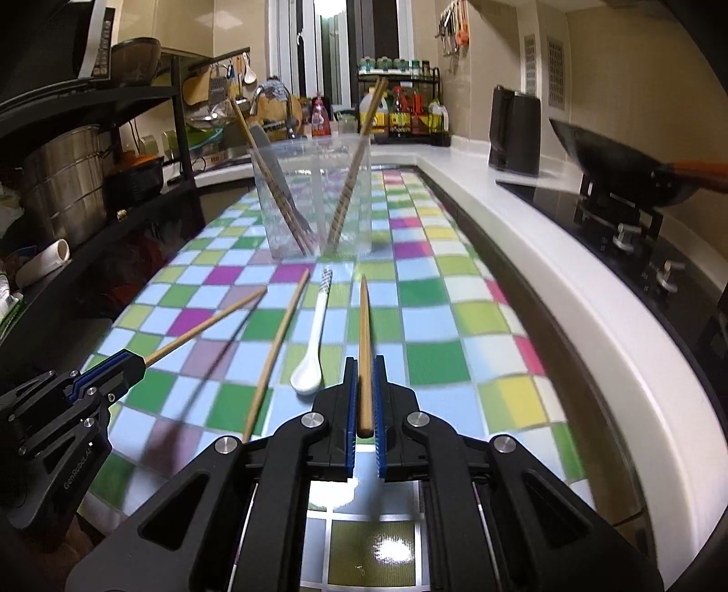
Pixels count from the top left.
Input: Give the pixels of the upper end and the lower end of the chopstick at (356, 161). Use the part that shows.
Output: (384, 77) and (331, 248)
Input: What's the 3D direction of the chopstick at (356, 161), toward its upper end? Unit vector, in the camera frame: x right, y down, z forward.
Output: x=0.29, y=-0.76, z=-0.59
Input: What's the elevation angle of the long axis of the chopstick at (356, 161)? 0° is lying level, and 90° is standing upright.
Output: 72°
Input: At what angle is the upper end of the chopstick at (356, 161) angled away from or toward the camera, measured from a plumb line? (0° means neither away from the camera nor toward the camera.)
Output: 1° toward the camera
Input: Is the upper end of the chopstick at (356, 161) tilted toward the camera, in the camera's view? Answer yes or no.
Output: yes
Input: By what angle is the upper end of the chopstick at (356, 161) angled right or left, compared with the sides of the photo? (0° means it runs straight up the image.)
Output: 17° right
